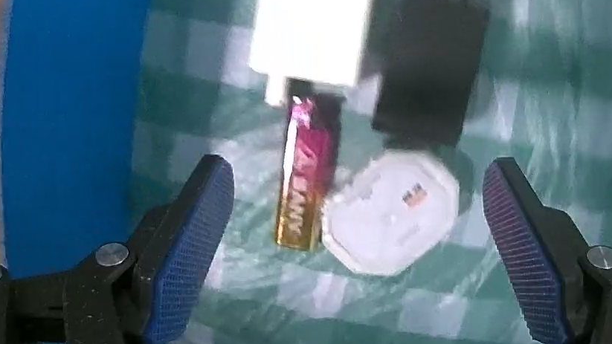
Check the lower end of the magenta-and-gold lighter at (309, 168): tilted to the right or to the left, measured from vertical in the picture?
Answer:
Left
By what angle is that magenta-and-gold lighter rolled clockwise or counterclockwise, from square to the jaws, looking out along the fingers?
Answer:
CW by 10 degrees
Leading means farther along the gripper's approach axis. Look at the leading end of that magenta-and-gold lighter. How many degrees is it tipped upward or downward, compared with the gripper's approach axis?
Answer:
Up by 73 degrees
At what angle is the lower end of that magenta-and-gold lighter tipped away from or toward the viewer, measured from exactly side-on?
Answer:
Away by 14 degrees
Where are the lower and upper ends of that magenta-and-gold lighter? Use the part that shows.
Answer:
(296, 249) and (322, 86)
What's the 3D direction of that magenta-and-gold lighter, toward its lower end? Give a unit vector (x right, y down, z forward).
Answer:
(-0.16, 0.96, 0.25)
